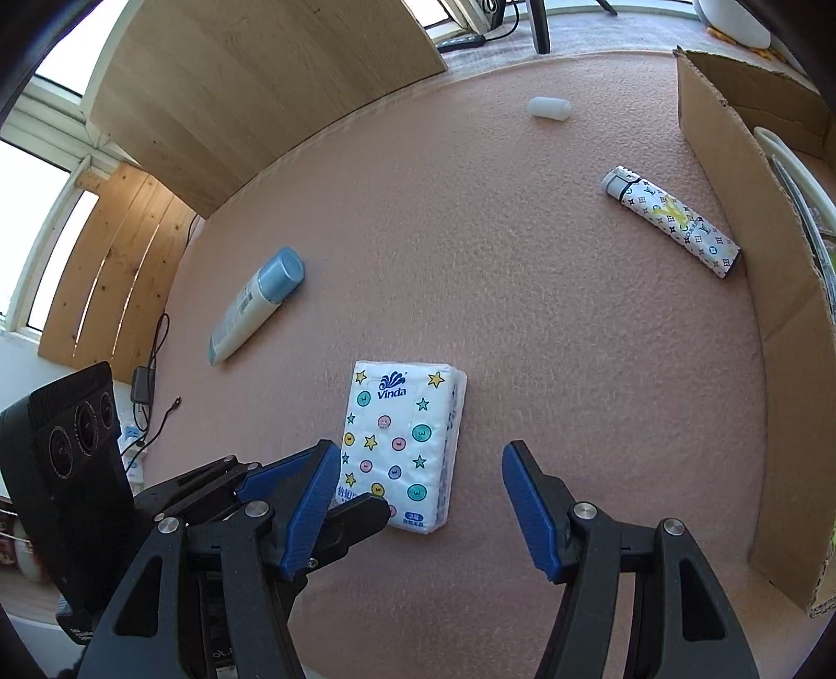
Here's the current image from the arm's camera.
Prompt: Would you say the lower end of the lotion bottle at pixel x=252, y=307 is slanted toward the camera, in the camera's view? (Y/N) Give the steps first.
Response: Ends: lower x=209, y=362; upper x=300, y=255
Axis, upper to lower (right, down, forward): [-0.78, 0.53, 0.33]
Result: N

